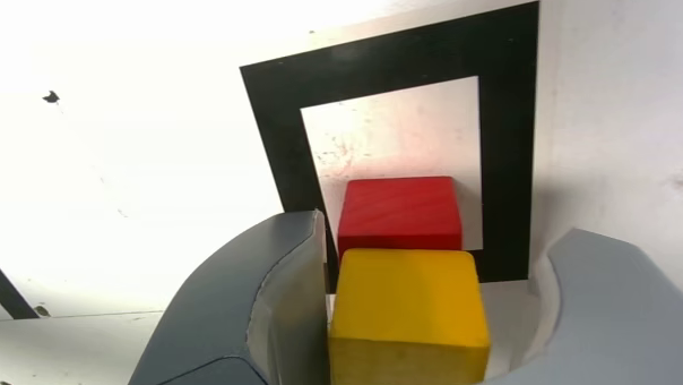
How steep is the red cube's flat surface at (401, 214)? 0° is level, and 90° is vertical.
89°

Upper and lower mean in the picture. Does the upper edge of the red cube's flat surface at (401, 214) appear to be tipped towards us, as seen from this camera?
No

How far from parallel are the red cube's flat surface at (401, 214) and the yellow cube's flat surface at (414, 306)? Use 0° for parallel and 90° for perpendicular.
5°

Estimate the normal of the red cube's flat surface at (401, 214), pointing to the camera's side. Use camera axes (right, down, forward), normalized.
(-0.11, -0.87, -0.48)

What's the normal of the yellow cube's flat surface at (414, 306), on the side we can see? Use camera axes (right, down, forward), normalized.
(-0.10, -0.83, -0.55)

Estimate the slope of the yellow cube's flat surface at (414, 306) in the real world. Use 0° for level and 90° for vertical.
84°

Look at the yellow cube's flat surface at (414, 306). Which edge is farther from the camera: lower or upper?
The upper edge

